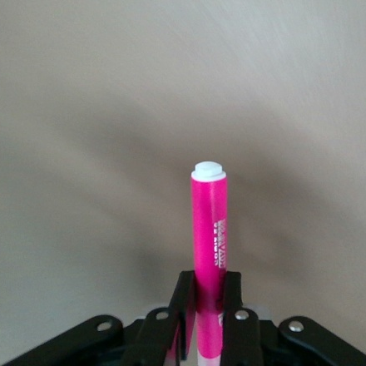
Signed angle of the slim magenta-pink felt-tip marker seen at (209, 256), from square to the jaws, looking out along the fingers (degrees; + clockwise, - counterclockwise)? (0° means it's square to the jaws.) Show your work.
Ends: lower (208, 365); upper (210, 161)
Axis, upper to lower (right, down, forward): (0.01, 0.95, 0.30)
Fingers: (0.14, -0.13, 0.98)
Result: 3

